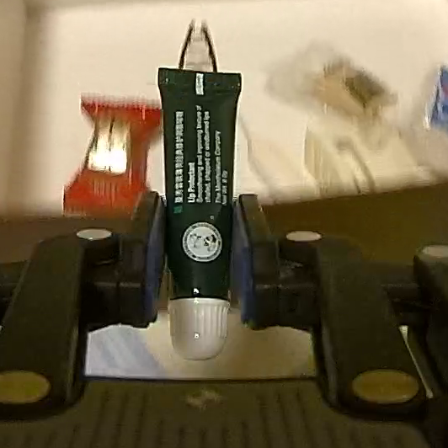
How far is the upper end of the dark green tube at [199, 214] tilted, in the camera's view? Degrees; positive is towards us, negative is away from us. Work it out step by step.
Ends: upper [199, 68]; lower [199, 358]
Axis, lower to upper (right, down, forward): x=-0.02, y=-0.96, z=0.29
Result: -19

